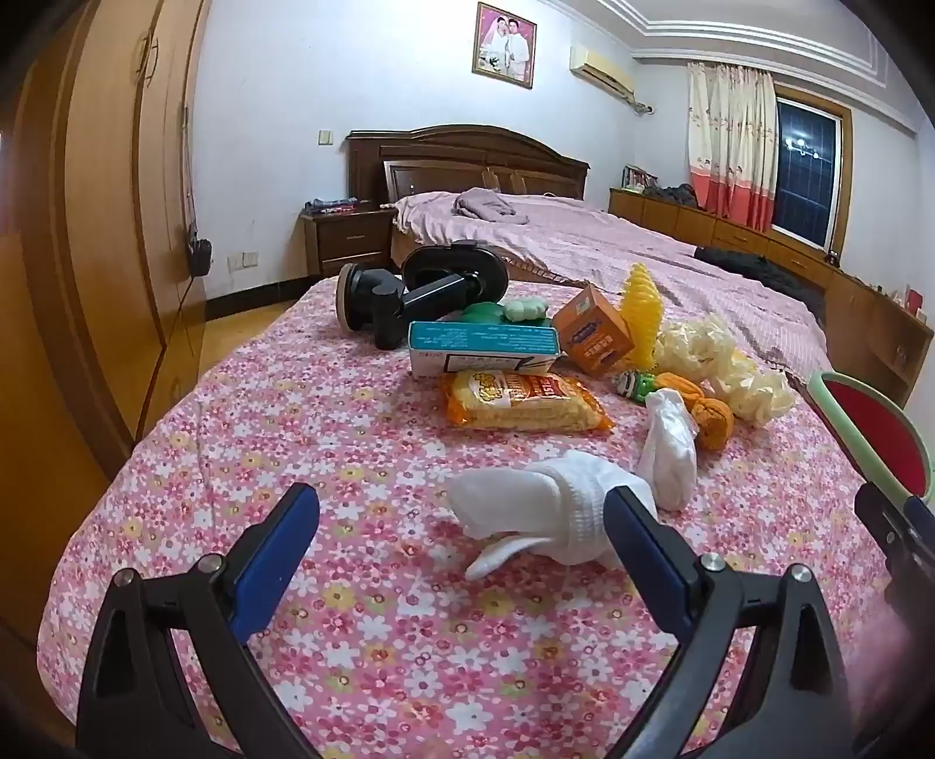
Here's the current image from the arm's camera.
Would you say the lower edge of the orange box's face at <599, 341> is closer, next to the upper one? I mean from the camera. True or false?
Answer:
False
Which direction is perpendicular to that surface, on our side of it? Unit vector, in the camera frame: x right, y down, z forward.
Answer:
x=-0.20, y=0.57, z=-0.80
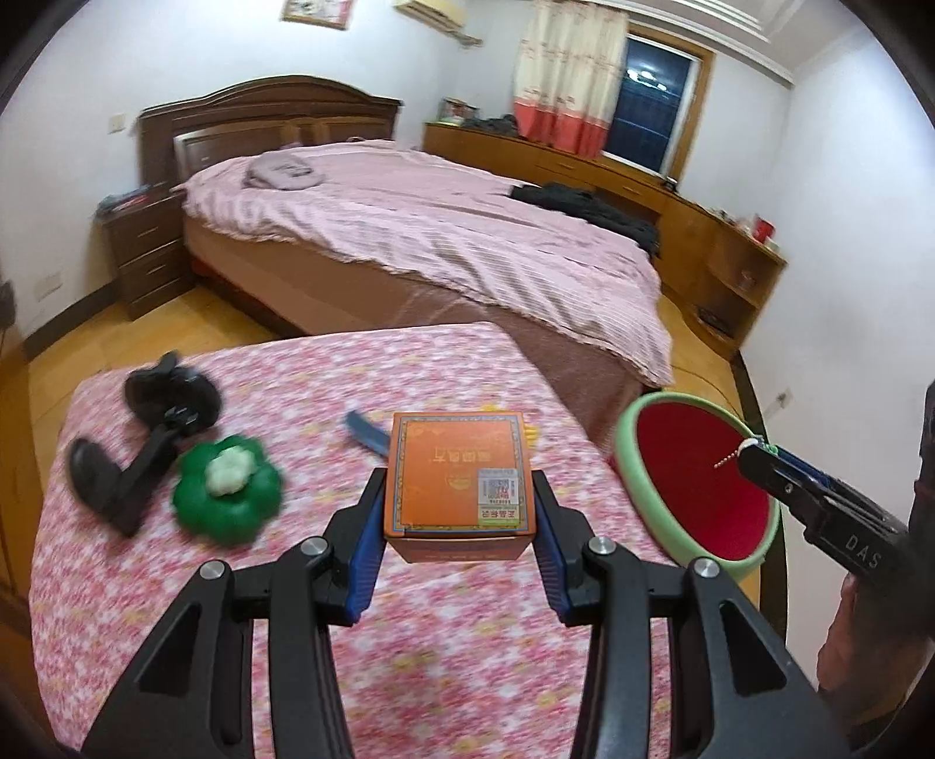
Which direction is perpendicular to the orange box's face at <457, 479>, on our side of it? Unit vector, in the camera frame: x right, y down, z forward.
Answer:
x=0.00, y=-0.62, z=-0.78
